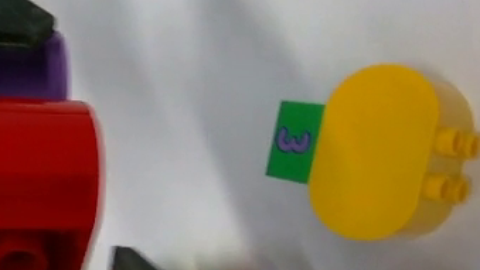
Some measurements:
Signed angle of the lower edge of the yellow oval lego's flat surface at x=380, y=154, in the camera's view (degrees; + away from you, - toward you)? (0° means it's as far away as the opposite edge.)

-6

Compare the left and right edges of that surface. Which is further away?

left

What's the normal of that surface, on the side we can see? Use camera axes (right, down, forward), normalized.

(-0.57, -0.12, -0.81)

